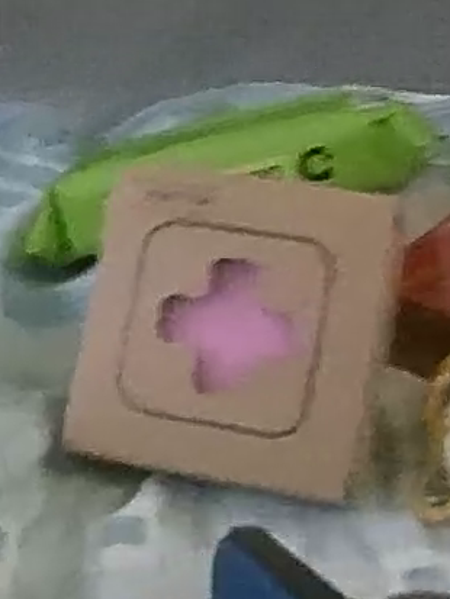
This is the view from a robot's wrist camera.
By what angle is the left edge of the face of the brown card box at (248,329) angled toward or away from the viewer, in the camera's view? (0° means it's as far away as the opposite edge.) 9 degrees away
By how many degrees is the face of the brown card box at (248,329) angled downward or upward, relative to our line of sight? 10 degrees up
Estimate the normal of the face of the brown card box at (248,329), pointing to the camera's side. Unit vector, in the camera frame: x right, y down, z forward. (-0.18, -0.20, -0.96)
